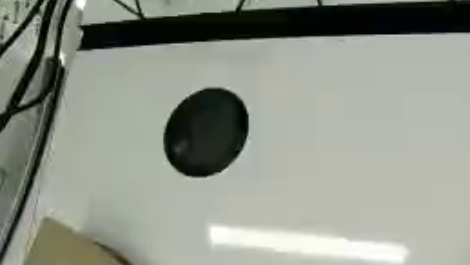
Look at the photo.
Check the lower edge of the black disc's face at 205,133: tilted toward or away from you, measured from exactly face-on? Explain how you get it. Normal (right, down, forward): [-0.57, -0.50, -0.65]
Result: toward
